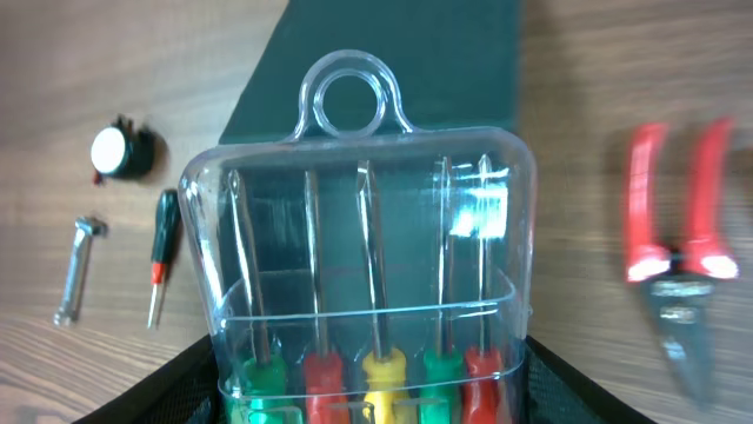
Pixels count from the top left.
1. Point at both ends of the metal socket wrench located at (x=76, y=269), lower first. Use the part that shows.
(x=64, y=325) and (x=88, y=216)
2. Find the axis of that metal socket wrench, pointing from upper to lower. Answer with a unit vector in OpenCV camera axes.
[-0.25, 0.97, 0.05]
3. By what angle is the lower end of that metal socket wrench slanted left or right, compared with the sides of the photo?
12 degrees left
